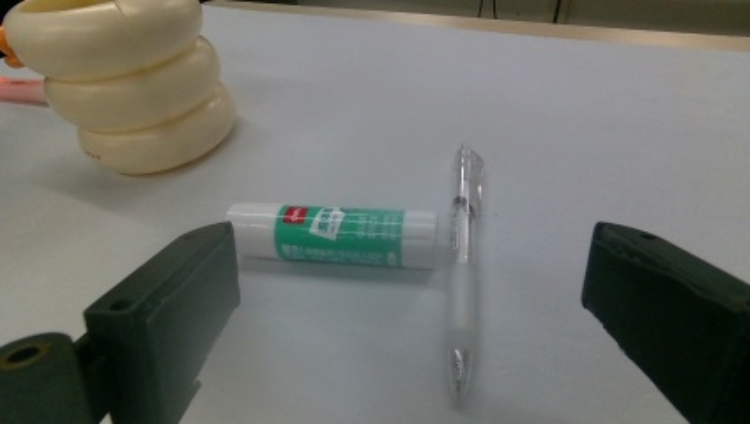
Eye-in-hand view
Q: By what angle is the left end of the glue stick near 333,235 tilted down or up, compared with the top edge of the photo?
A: 3° up
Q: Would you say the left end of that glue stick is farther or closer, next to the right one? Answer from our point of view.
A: farther
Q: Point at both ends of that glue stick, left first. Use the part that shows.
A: 226,229 and 436,240
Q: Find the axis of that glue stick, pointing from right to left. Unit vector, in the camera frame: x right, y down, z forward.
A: [-0.98, -0.04, 0.19]
